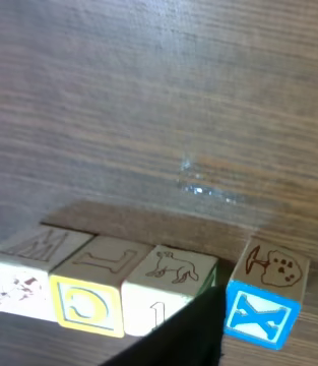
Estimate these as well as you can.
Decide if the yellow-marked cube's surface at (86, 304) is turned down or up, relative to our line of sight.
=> Down.
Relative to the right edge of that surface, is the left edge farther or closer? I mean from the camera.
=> Farther.
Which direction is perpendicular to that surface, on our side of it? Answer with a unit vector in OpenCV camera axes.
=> (-0.49, 0.38, -0.79)
